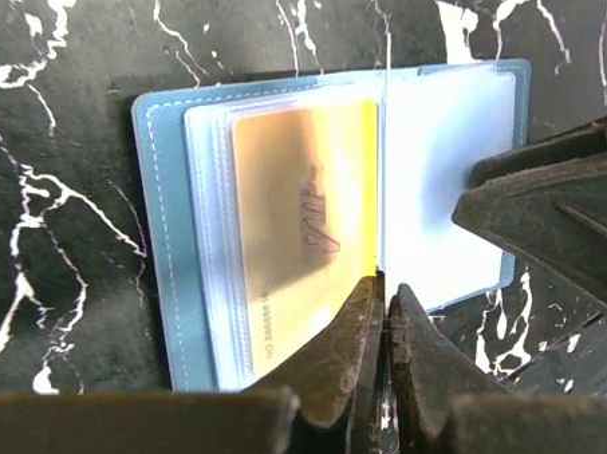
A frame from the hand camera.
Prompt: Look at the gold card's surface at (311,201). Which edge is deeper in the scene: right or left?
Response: right

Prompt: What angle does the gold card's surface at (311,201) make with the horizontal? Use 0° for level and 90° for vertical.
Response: 2°

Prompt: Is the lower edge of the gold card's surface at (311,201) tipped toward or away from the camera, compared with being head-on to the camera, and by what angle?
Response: 16° away

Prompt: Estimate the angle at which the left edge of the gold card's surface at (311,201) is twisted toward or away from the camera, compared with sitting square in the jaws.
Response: 36° toward

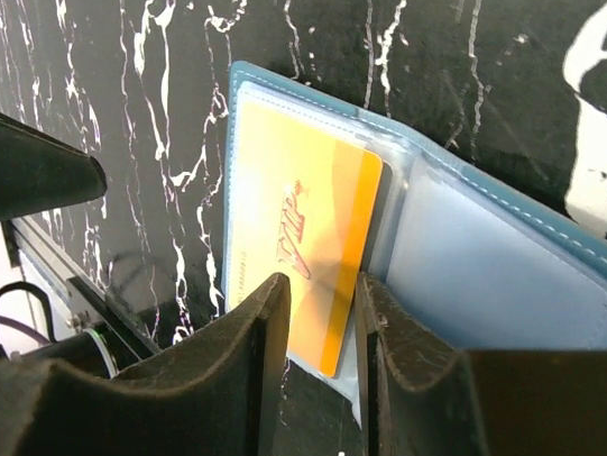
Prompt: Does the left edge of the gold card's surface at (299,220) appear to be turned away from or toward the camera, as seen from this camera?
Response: away

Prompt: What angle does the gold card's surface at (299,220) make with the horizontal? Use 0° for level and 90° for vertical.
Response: 6°

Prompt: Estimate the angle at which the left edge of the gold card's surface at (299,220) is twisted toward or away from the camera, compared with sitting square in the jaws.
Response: 39° away

